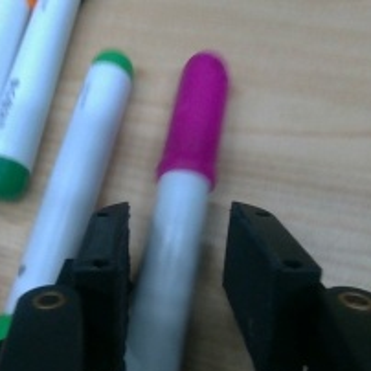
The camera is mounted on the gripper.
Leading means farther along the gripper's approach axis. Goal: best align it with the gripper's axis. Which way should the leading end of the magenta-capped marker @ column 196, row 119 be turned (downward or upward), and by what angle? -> Turn it down by 46 deg.
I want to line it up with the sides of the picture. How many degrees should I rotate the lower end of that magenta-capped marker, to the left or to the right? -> Turn it right by 11 deg.
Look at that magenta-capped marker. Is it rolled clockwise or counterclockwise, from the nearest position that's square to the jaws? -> CW.
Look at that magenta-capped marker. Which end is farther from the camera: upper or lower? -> Upper.
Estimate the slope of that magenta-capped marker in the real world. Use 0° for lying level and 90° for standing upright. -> 3 deg.
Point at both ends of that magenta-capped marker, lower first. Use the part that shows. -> column 184, row 181 and column 209, row 52
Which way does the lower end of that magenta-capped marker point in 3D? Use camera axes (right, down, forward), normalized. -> x=-0.16, y=0.83, z=-0.53
